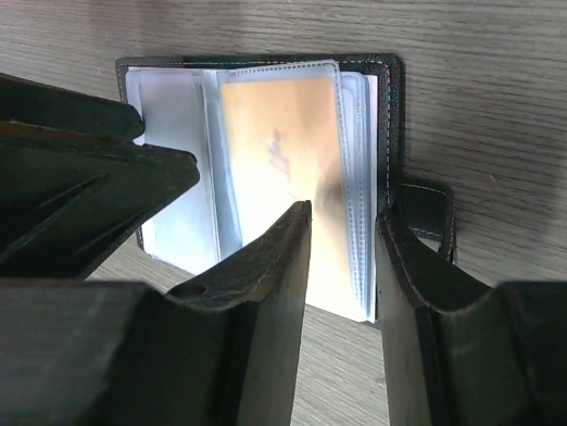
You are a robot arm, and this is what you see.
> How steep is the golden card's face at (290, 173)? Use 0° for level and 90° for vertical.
0 degrees.
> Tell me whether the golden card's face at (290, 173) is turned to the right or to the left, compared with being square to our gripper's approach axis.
Left.
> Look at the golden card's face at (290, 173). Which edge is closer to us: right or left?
Right.
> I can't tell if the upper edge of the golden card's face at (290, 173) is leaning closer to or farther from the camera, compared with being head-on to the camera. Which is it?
Closer.
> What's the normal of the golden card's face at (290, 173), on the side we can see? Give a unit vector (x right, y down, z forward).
(-0.63, 0.34, -0.70)
